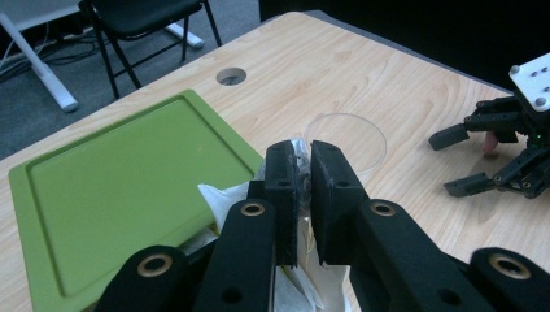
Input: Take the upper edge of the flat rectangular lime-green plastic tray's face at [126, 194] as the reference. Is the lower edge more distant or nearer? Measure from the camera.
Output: Nearer.
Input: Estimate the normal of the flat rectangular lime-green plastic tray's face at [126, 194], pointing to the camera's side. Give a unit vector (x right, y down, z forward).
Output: [-0.05, -0.65, -0.76]
